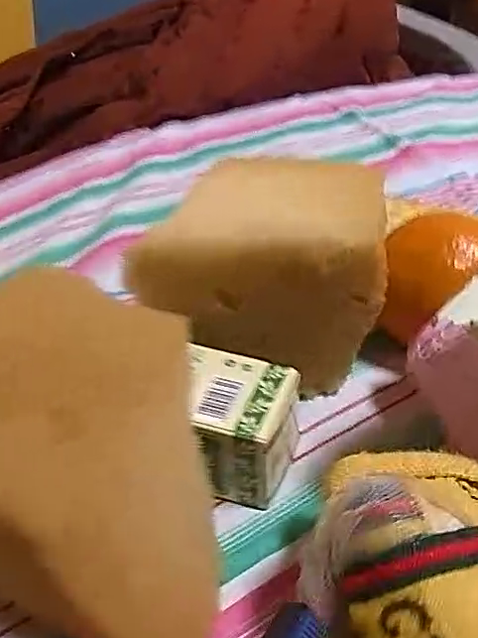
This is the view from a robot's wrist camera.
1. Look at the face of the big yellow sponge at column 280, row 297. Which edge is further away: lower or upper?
Lower.
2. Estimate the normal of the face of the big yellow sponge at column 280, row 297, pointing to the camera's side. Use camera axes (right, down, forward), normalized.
(-0.04, 0.50, -0.87)
